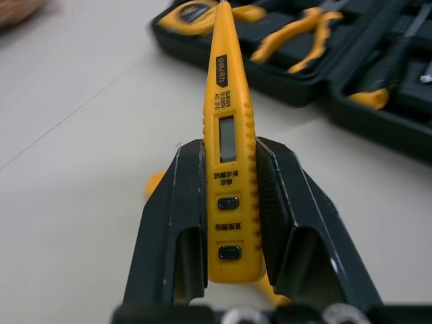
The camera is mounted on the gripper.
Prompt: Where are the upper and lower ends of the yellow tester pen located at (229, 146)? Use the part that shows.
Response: (224, 2) and (233, 283)

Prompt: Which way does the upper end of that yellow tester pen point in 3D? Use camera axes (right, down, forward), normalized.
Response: (-0.01, -0.90, 0.43)

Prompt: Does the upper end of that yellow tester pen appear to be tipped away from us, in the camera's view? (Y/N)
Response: Y

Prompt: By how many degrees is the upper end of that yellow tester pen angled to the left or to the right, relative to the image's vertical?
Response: 2° left

